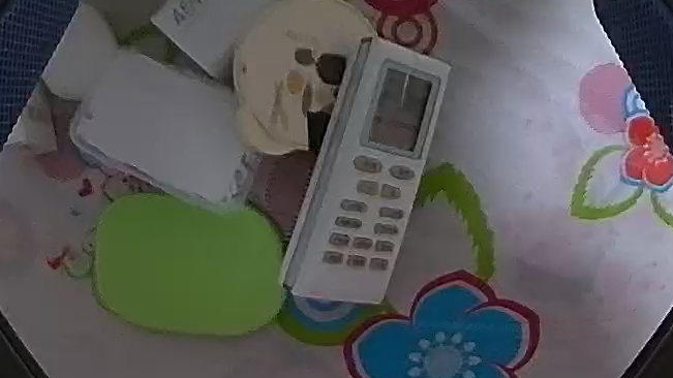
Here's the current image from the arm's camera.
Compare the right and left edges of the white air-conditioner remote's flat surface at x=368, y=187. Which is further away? The right edge.
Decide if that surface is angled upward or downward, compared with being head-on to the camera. Downward.
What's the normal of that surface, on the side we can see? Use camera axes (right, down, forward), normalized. x=0.43, y=0.16, z=-0.89
